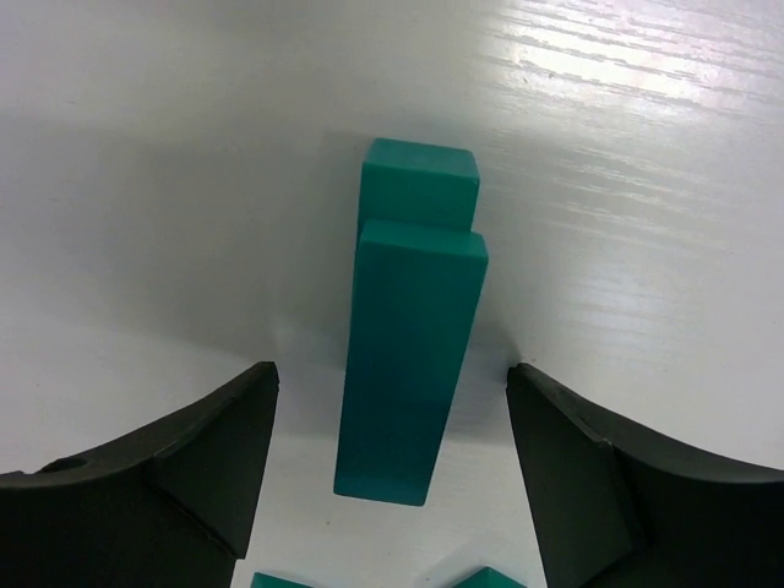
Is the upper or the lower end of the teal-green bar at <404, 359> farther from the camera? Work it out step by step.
Ends: upper <428, 226>; lower <379, 501>
Axis, lower to upper (right, down, forward): x=0.13, y=-0.85, z=-0.51
Result: The lower end.
